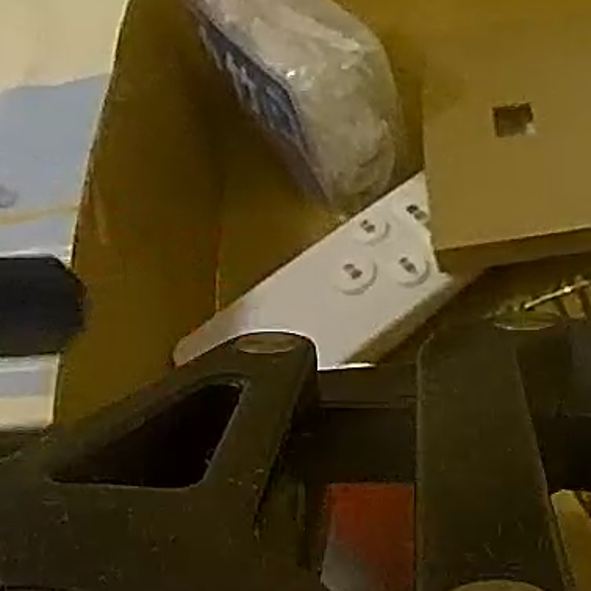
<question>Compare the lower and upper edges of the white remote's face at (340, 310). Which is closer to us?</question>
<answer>the lower edge</answer>
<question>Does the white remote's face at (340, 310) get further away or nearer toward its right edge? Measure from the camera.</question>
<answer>nearer</answer>
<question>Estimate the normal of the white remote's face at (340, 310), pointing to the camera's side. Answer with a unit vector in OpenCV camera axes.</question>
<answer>x=-0.34, y=-0.59, z=-0.73</answer>
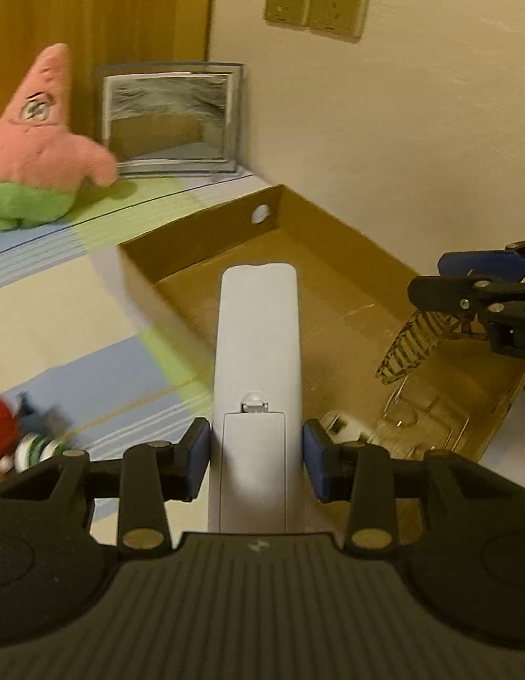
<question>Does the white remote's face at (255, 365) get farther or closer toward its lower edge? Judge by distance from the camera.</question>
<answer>closer</answer>
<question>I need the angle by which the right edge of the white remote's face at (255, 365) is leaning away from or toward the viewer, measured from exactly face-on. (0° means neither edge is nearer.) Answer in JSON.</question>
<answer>{"direction": "toward", "degrees": 4}</answer>
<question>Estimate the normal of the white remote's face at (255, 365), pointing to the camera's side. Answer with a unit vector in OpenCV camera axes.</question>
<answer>x=-0.04, y=-0.52, z=-0.85</answer>
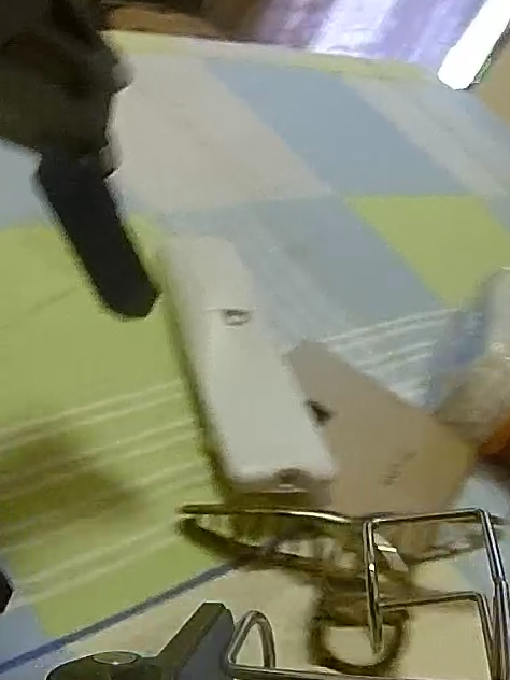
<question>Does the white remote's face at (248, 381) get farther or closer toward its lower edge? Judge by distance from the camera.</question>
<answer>closer</answer>
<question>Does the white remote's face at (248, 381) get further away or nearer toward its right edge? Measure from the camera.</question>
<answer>further away</answer>
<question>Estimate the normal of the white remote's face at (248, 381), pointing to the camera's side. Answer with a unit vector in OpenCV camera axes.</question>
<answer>x=0.25, y=-0.75, z=-0.61</answer>
